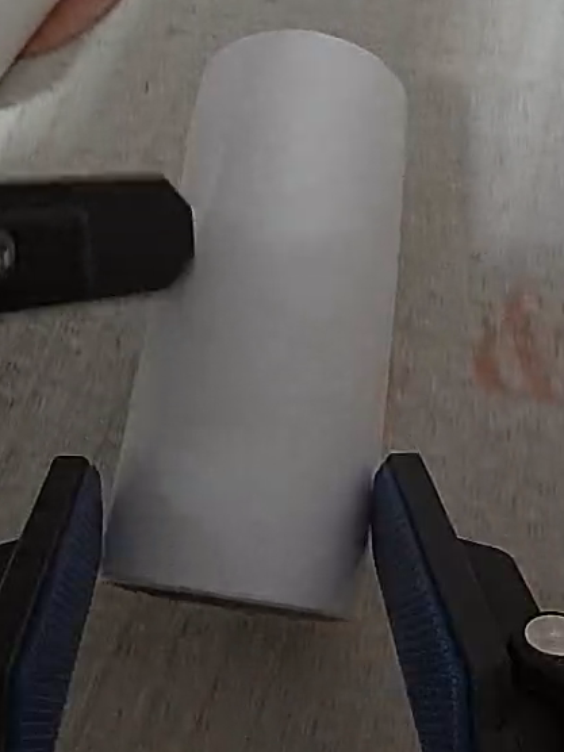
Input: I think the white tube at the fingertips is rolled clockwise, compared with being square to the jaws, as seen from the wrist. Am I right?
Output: Yes
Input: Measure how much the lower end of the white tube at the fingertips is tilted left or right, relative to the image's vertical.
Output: Left by 9 deg
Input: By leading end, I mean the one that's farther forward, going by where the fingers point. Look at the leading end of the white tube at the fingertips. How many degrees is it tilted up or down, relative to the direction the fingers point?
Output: Up by 47 deg
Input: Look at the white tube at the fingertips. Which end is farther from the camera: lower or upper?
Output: The upper end
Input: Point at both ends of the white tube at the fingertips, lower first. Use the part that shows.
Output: (226, 602) and (319, 33)
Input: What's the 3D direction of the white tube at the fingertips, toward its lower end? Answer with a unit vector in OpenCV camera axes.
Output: x=-0.15, y=0.93, z=-0.34
